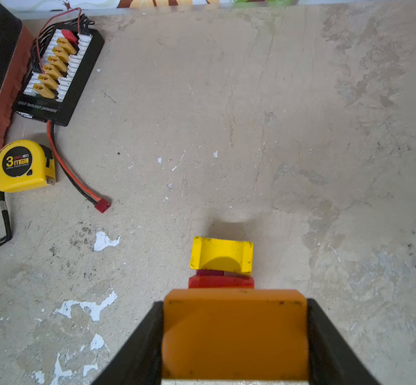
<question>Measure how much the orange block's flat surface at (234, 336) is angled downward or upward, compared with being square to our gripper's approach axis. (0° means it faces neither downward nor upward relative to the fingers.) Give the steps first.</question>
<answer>Normal (right, down, forward): x=-0.11, y=-0.23, z=-0.97
Fingers: x=0.08, y=-0.45, z=0.89
Result: 40° up.</answer>
